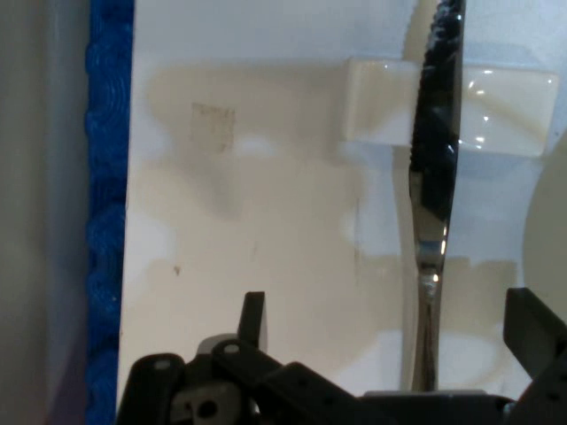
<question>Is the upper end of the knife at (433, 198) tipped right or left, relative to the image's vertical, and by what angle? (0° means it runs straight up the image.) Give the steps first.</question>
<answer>Ends: upper (444, 0); lower (424, 391)
Result: 3° right.</answer>
